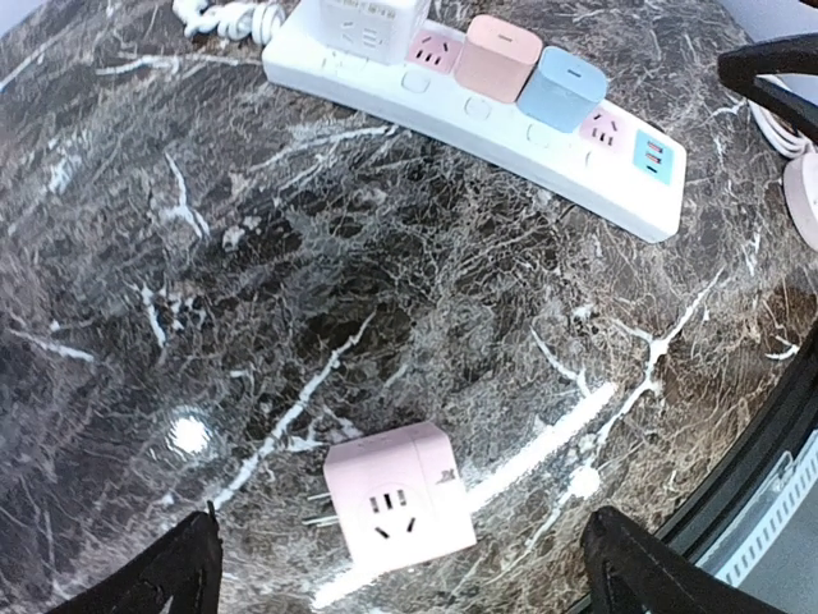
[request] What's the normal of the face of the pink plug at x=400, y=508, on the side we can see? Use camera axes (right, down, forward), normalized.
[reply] [0.12, -0.14, -0.98]
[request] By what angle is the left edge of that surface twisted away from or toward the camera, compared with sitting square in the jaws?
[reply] 7 degrees toward the camera
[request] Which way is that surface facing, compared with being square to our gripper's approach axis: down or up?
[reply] Up
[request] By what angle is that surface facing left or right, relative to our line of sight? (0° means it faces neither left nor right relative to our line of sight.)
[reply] 6 degrees right
